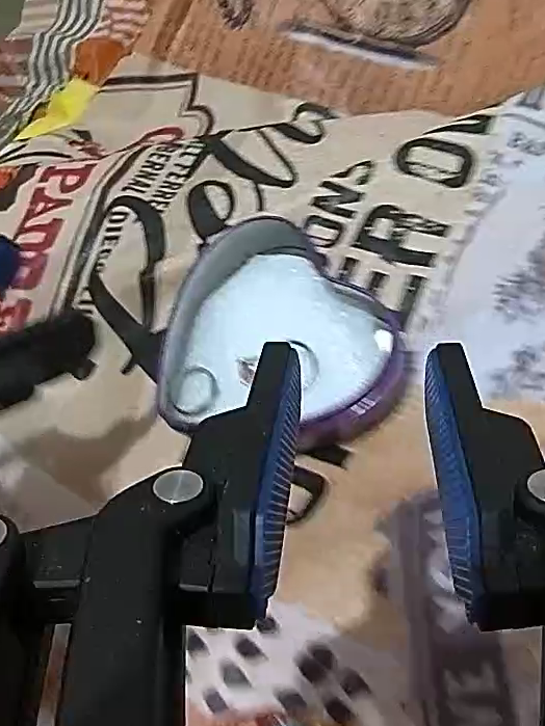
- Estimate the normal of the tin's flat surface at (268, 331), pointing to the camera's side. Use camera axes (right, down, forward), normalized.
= x=-0.30, y=-0.43, z=-0.85
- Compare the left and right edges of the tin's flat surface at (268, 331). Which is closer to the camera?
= Right
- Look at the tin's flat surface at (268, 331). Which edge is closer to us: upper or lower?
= Lower
